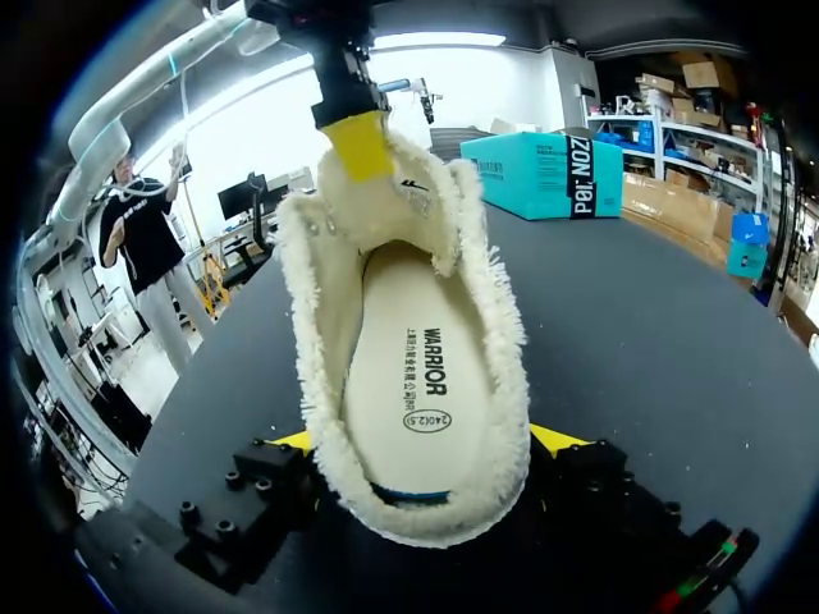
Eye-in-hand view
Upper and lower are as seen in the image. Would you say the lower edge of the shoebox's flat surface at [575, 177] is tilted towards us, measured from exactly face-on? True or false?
false
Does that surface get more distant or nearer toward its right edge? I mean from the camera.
more distant
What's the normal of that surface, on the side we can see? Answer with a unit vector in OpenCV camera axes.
[0.11, 0.52, -0.85]
